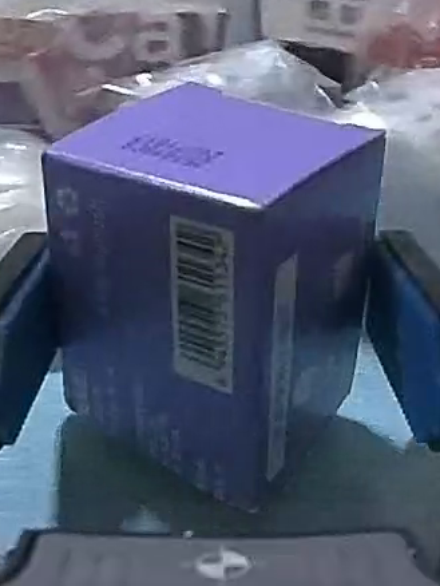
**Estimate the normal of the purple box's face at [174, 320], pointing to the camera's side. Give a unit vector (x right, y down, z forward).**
x=-0.50, y=0.43, z=-0.75

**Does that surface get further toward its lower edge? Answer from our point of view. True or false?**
True

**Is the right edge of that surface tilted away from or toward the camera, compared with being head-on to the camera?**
Toward

